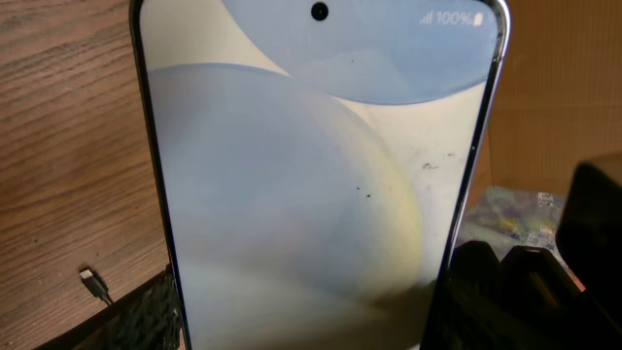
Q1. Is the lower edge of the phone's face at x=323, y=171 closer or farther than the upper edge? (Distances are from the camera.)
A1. farther

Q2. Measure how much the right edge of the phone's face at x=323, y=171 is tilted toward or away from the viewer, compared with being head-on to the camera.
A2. 4 degrees away

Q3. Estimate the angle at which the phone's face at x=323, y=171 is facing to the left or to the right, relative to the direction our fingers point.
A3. 2 degrees right

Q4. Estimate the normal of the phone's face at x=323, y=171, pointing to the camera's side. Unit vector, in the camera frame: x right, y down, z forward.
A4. (0.03, 0.35, -0.94)

